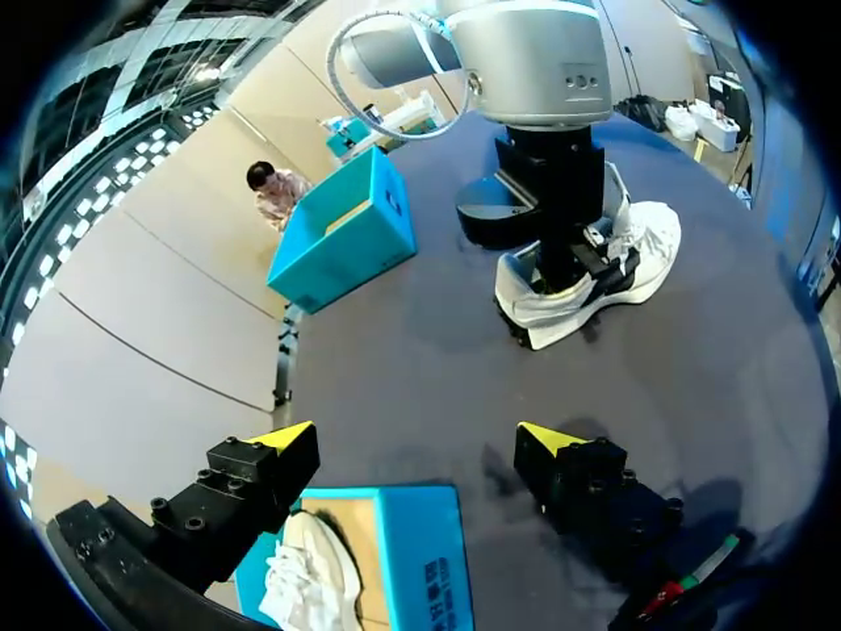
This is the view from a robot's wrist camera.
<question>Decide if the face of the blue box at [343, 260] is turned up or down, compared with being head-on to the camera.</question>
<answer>down</answer>
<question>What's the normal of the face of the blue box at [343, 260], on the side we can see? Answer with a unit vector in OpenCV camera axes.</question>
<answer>(0.14, 0.79, -0.60)</answer>
